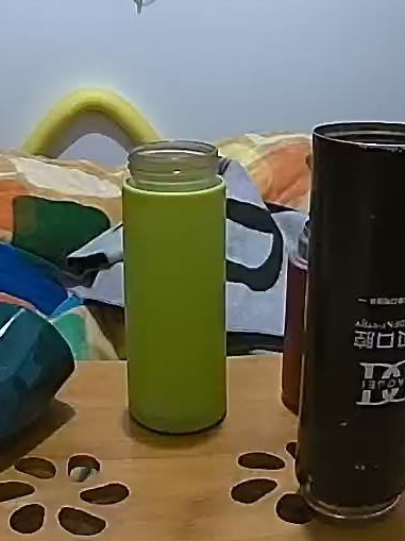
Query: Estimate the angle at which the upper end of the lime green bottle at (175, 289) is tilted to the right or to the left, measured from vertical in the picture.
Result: left by 1 deg
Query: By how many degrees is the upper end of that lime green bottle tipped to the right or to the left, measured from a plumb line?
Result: 0 deg
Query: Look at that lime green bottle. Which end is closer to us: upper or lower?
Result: upper
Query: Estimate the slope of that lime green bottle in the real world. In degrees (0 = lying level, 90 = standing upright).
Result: 88 deg
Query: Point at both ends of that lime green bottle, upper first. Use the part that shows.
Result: (174, 141) and (179, 435)
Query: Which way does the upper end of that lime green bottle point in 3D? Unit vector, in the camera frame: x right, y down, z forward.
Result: x=0.00, y=-0.93, z=-0.37
